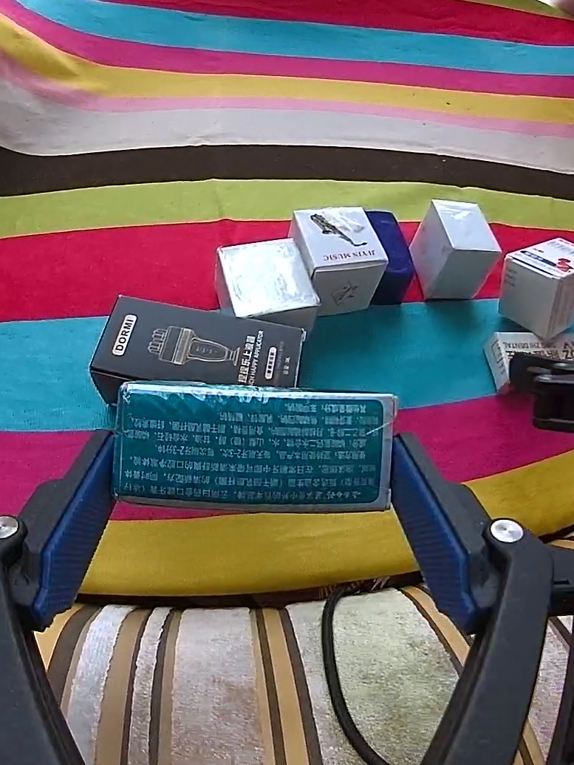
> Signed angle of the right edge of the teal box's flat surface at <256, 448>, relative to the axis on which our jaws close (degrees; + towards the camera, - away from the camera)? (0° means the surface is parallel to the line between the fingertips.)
-2
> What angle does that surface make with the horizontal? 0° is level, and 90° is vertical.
23 deg
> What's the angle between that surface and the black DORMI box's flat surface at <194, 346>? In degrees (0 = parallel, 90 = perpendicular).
22 deg
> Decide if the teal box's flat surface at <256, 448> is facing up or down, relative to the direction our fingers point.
up
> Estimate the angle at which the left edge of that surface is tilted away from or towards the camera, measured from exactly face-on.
towards the camera by 4 deg
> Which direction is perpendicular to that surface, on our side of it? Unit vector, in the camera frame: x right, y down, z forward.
x=0.13, y=-0.06, z=-0.99
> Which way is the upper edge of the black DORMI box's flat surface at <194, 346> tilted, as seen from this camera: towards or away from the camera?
away from the camera
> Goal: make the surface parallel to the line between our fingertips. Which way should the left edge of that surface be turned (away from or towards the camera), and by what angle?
turn it away from the camera by 3 deg
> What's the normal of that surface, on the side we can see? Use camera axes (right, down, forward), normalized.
x=0.13, y=-0.43, z=-0.89
